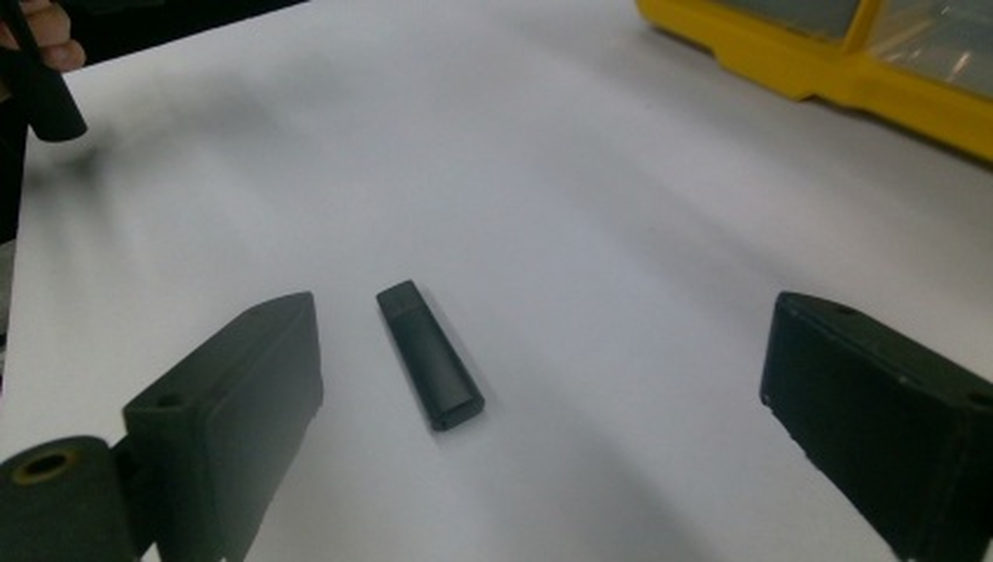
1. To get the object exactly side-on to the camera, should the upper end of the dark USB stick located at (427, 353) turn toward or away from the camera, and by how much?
turn it 38° toward the camera
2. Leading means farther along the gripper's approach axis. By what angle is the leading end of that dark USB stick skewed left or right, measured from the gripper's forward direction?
29° left
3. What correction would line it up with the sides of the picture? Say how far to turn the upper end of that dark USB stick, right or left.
turn it 27° right
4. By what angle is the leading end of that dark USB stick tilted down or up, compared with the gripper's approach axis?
26° up
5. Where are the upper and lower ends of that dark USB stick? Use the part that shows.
(393, 287) and (462, 421)
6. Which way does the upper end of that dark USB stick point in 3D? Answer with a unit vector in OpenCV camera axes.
x=-0.45, y=-0.62, z=0.64
